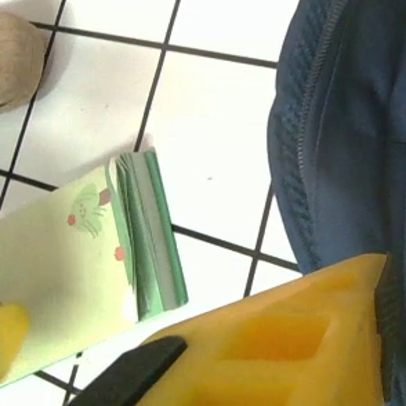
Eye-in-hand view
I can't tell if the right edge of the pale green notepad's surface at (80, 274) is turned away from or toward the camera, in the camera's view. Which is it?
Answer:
Toward the camera
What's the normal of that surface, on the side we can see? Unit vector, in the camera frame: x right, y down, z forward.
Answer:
(-0.70, 0.04, -0.71)
